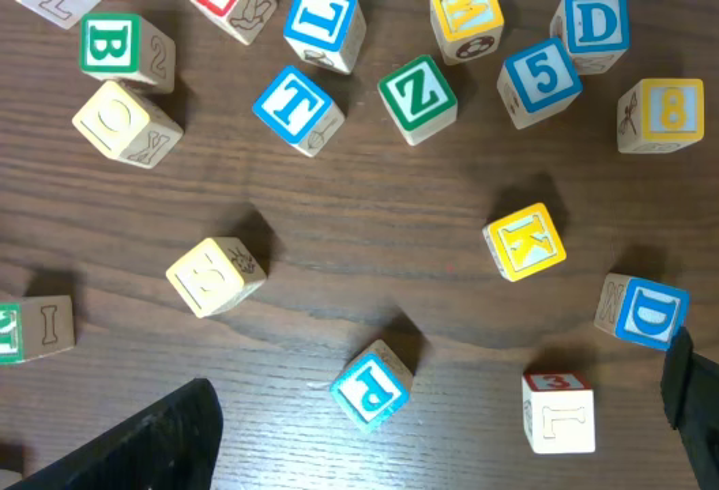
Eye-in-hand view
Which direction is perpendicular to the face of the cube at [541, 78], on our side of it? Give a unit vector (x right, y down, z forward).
(-0.19, 0.01, -0.98)

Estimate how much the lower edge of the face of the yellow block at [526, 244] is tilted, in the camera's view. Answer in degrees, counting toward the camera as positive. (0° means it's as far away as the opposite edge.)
0

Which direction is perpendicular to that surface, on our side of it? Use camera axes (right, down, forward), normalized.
(-0.19, 0.00, -0.98)

